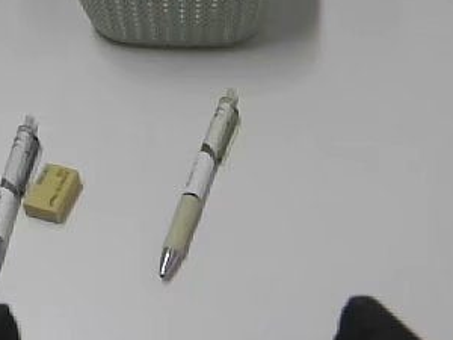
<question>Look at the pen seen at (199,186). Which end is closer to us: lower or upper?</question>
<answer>Lower.</answer>
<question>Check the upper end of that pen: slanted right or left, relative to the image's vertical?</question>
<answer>Right.</answer>
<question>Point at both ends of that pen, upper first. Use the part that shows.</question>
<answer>(237,91) and (162,279)</answer>
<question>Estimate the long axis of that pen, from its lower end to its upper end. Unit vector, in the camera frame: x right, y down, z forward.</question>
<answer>[0.27, -0.73, 0.62]</answer>
